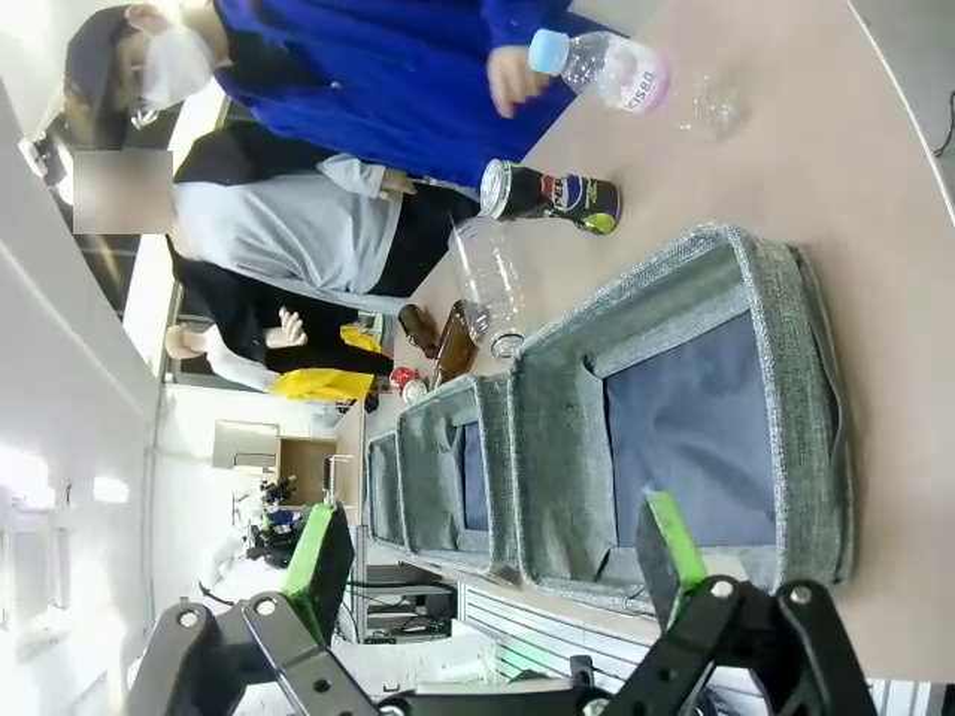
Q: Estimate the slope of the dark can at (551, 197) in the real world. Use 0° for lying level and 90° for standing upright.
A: 84 deg.
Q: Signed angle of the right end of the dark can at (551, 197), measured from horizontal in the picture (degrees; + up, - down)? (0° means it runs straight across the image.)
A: -8
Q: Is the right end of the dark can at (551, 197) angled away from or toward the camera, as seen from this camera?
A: Away.
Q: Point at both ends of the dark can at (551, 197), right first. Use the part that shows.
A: (621, 208) and (480, 188)
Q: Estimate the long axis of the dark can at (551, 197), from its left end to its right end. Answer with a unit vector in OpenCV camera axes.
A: [0.95, 0.01, 0.31]
